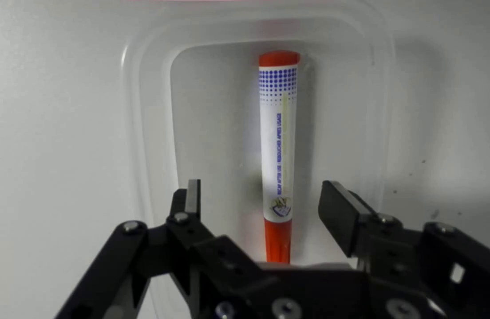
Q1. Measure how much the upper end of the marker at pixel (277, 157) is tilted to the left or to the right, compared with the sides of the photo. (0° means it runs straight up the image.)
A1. 0 degrees

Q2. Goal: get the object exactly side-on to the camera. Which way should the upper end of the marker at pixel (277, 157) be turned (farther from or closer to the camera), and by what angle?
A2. turn it 26 degrees farther from the camera

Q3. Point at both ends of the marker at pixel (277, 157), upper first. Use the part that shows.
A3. (277, 50) and (277, 262)

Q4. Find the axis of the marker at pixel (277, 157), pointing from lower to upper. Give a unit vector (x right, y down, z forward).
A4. x=-0.04, y=-0.92, z=-0.40

